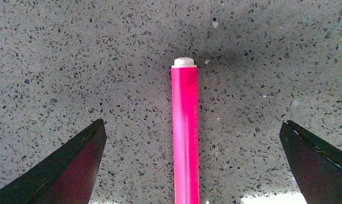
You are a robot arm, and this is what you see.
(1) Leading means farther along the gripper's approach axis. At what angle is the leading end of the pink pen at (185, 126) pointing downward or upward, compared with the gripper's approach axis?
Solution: up by 63 degrees
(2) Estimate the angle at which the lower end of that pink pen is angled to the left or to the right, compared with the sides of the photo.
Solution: right by 1 degree
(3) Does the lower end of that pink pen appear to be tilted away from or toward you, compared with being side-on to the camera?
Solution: away
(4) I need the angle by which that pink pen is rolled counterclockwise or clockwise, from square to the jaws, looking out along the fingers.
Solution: CCW by 3 degrees
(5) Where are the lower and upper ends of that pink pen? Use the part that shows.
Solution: (187, 203) and (184, 57)
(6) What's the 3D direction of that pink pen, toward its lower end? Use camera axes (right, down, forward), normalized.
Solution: (0.03, 0.99, 0.17)
